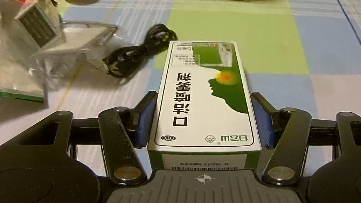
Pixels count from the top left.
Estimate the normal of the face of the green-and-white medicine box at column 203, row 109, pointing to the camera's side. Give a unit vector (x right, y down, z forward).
[-0.02, -0.71, -0.70]
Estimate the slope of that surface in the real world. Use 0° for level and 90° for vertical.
10°
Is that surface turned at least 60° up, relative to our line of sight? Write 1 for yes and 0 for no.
0
